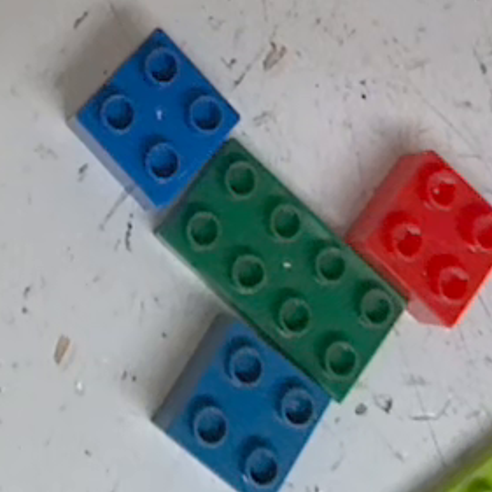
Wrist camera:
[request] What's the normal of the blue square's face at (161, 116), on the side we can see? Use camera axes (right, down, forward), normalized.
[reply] [0.17, 0.01, -0.99]
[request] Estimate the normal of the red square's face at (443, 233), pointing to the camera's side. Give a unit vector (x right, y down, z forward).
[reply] [0.13, -0.01, -0.99]
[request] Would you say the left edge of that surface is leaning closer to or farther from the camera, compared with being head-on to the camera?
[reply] Closer to the camera.
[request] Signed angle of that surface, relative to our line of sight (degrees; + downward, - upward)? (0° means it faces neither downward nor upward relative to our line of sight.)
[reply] -1
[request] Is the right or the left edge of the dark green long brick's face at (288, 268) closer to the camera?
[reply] The left edge.
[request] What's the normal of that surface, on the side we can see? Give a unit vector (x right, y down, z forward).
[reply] [0.20, 0.02, -0.98]
